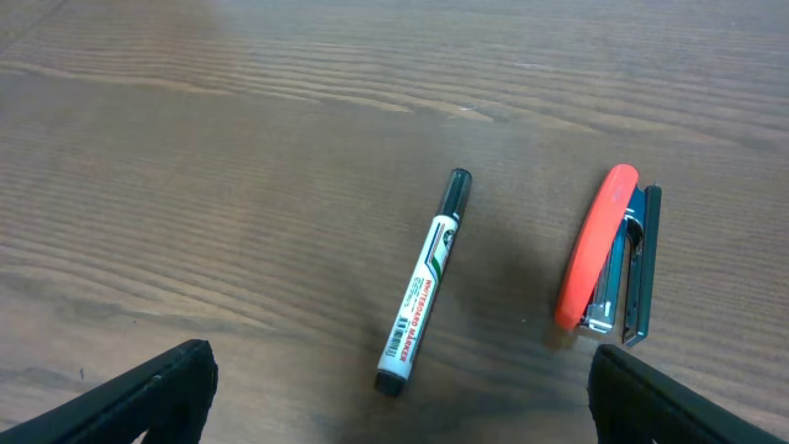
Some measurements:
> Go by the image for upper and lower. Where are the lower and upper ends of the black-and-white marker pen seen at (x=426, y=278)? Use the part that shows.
(x=385, y=393) and (x=465, y=170)
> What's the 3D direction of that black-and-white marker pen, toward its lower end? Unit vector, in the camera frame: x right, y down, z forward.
(-0.35, 0.80, -0.50)
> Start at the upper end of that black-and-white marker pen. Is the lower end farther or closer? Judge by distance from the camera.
Closer
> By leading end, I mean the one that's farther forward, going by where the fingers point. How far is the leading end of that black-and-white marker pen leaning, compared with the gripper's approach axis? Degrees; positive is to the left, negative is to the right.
-23
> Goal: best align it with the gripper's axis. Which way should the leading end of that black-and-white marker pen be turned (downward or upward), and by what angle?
Turn it 32 degrees downward
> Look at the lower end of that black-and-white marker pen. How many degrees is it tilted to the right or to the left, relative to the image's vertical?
20 degrees to the left
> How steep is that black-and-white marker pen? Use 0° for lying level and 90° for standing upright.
1 degree
